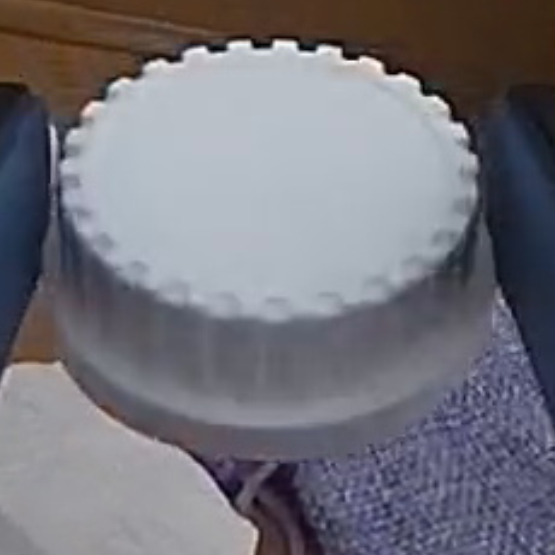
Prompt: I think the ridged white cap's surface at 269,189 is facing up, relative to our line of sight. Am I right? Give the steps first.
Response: Normal (right, down, forward): (-0.03, -0.69, -0.73)
Result: yes

